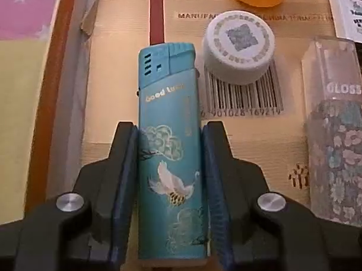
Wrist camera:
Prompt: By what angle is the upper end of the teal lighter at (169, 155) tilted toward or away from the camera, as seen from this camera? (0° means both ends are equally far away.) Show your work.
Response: Ends: upper (165, 43); lower (173, 266)
Axis, lower to upper (right, down, forward): x=-0.05, y=-0.93, z=0.36
Result: away by 20°

